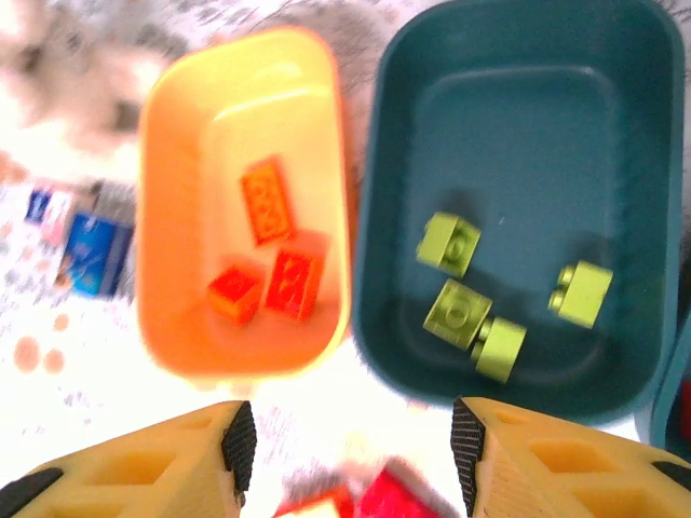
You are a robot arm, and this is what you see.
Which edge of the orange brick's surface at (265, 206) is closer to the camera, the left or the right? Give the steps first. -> Normal (right, down, forward): x=-0.26, y=-0.11, z=-0.96
Result: the right edge
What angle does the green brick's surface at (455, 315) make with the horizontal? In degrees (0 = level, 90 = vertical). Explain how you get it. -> Normal (right, down, forward): x=-0.35, y=-0.14, z=-0.92
Up: x=-0.33, y=-0.12, z=-0.94
Result: 2 deg
